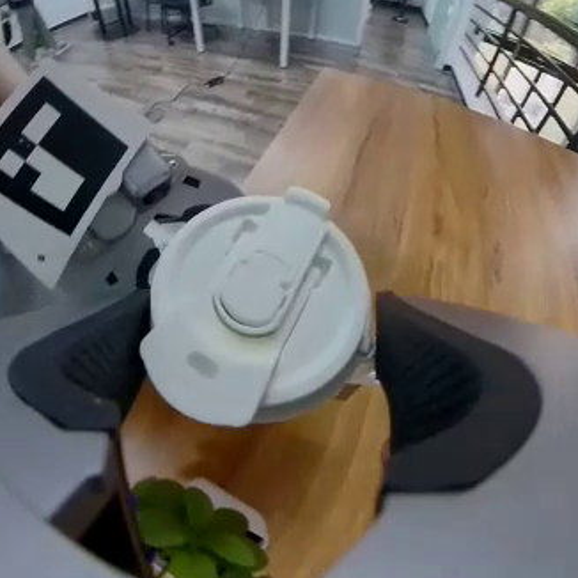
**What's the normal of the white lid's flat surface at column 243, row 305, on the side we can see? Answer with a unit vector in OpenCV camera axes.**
(0.09, -0.23, -0.97)

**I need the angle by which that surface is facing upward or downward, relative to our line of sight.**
10° upward.

